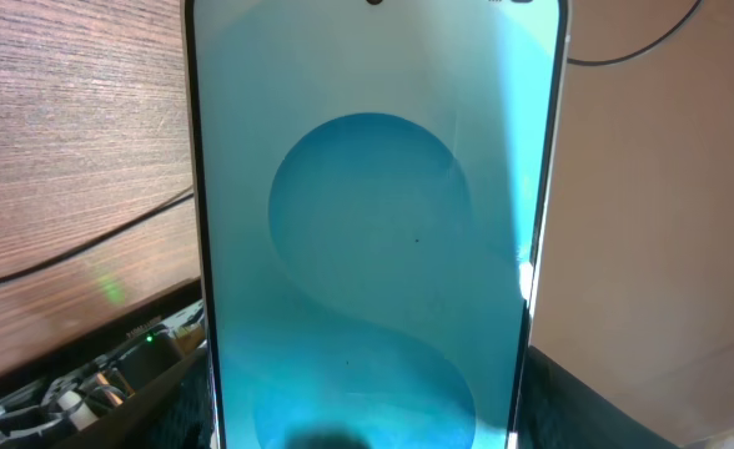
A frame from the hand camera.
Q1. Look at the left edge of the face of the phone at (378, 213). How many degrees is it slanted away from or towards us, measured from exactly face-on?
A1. 1 degree towards

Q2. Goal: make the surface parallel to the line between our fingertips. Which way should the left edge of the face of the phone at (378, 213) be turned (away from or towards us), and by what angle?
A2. Turn it 1 degree towards us

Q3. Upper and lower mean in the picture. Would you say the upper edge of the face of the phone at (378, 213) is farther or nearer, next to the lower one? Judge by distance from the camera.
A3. Nearer

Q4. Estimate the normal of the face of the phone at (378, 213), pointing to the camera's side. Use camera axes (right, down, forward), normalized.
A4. (-0.01, 0.23, -0.97)

